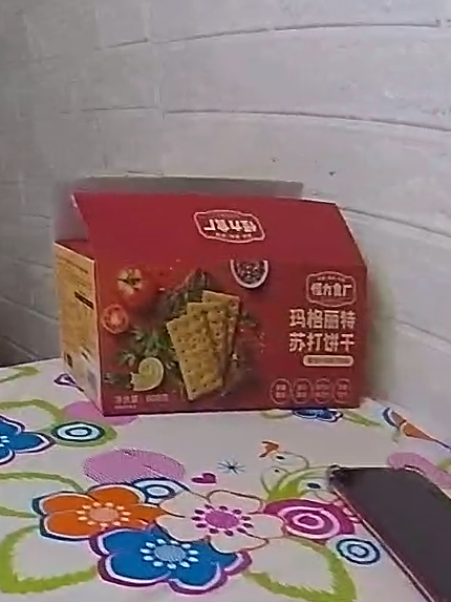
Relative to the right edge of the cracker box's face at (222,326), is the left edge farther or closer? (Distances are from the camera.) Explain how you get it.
Normal (right, down, forward): x=0.41, y=0.16, z=-0.90
Result: Closer.
